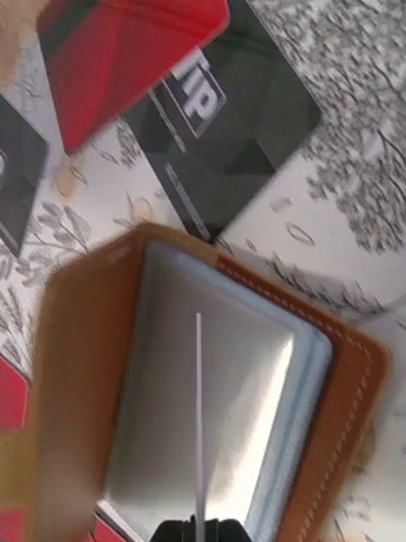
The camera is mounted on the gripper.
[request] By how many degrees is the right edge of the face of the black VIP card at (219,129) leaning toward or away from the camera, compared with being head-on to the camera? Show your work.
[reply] Normal (right, down, forward): [-0.71, 0.07, -0.70]
Result: toward the camera by 44°
